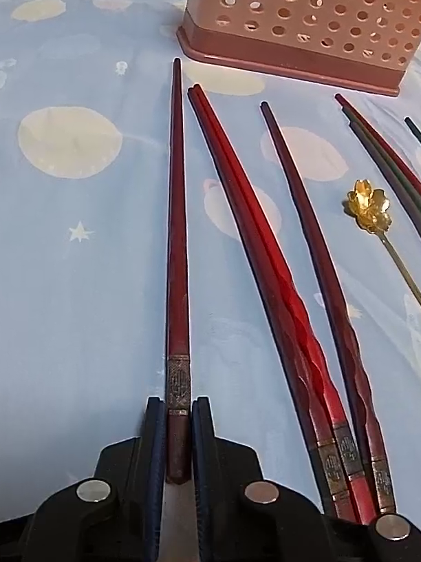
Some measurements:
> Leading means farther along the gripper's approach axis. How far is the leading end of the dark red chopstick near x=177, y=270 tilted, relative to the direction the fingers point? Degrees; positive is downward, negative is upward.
-43
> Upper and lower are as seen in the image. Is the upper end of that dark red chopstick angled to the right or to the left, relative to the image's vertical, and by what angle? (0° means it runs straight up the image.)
0°.
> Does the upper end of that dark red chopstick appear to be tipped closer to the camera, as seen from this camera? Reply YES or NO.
NO
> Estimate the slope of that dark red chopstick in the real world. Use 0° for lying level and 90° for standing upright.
0°.
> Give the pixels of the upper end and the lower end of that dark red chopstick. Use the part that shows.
x=176, y=58 and x=177, y=483
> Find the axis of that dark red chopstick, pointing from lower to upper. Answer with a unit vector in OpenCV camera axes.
[-0.04, -0.83, 0.56]
